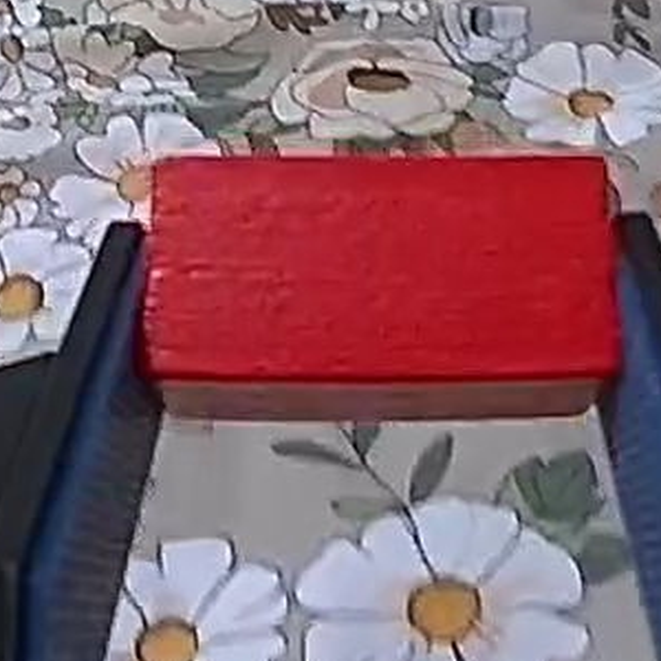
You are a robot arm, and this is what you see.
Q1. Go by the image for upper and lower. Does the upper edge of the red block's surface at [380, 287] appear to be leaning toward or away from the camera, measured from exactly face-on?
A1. away

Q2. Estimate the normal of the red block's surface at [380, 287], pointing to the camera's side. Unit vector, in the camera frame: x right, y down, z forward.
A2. (-0.01, -0.25, -0.97)

